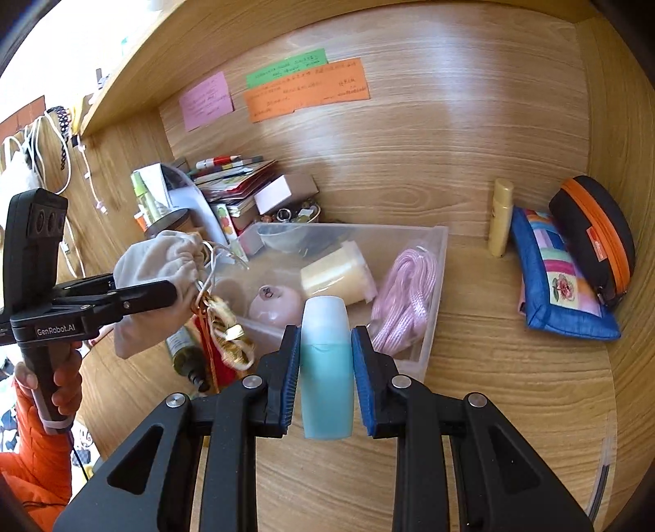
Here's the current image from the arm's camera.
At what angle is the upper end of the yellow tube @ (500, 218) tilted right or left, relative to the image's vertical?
6 degrees right
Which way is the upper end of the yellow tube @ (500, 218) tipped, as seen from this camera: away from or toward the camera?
toward
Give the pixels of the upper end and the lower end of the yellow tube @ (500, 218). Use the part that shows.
(503, 178) and (495, 257)
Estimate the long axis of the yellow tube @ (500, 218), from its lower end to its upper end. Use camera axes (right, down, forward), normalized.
(-0.22, -0.80, -0.55)
